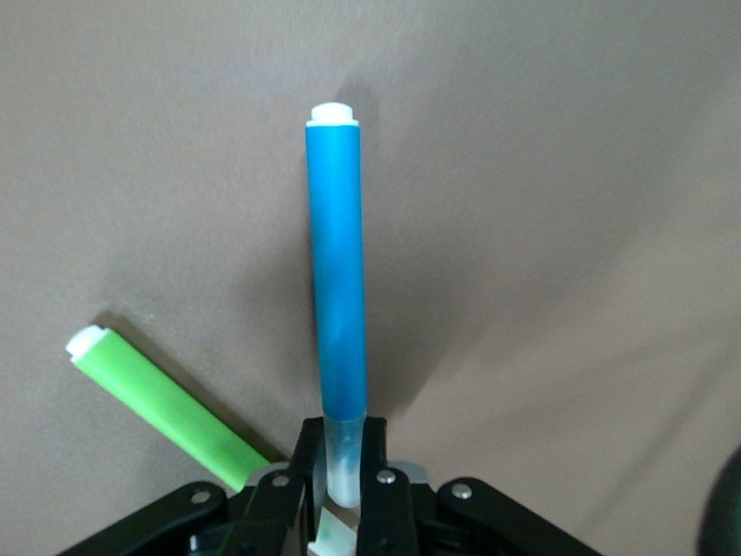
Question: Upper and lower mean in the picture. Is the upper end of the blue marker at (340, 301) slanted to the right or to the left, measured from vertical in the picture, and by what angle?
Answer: 2 degrees left

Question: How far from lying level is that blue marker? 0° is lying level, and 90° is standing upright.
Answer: 3 degrees

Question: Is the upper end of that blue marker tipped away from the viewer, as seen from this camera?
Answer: nope

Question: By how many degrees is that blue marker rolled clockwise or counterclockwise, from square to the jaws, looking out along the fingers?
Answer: 0 degrees

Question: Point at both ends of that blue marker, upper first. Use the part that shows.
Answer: (333, 102) and (349, 507)

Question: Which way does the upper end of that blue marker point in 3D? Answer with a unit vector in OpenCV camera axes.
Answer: x=-0.02, y=-0.95, z=-0.30

